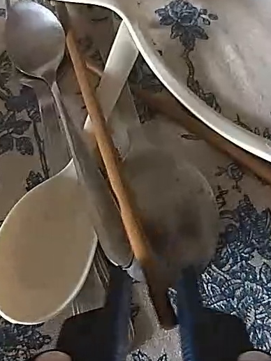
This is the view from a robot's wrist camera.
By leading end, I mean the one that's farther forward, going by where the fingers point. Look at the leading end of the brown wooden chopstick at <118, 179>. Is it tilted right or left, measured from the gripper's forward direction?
Left.
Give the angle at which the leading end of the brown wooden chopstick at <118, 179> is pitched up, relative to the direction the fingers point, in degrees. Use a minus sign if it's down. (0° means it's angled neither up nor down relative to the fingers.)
37
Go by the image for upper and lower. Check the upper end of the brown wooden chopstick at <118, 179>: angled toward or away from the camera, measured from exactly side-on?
Away.
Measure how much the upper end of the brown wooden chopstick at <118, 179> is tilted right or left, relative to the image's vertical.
Left by 19°.
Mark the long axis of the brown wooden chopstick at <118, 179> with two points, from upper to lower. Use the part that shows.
<67, 30> and <171, 327>
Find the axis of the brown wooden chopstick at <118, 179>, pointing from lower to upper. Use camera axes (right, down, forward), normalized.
[-0.29, -0.77, 0.57]
